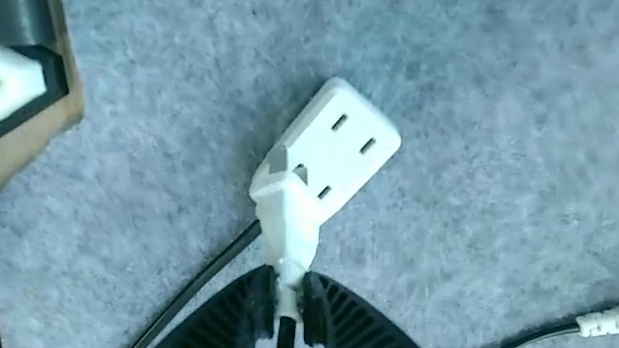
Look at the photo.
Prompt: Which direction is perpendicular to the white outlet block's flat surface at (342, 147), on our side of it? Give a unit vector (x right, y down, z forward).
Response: x=0.02, y=0.32, z=-0.95

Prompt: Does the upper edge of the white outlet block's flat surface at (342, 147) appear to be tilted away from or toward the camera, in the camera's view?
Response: Toward the camera.

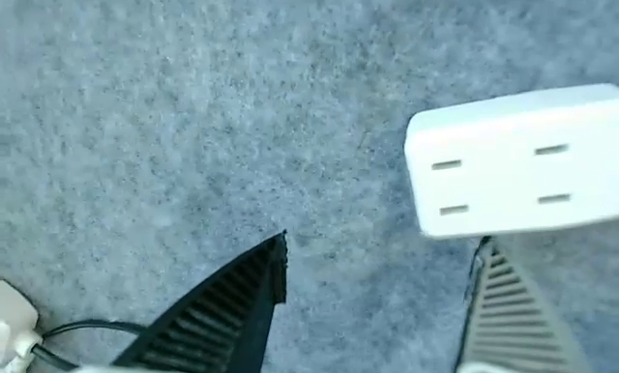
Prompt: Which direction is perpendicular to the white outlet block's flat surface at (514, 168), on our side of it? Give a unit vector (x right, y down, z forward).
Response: x=-0.28, y=0.38, z=-0.88

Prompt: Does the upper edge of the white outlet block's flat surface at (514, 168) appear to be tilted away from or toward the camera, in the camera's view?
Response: Toward the camera.

